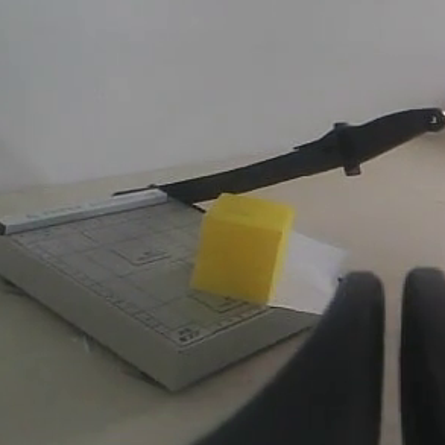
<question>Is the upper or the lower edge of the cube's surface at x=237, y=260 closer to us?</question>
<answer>the upper edge</answer>
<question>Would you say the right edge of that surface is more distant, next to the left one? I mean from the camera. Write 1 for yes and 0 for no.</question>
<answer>0</answer>
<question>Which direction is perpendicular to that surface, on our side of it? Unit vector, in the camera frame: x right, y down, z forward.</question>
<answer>[-0.24, 0.33, -0.91]</answer>
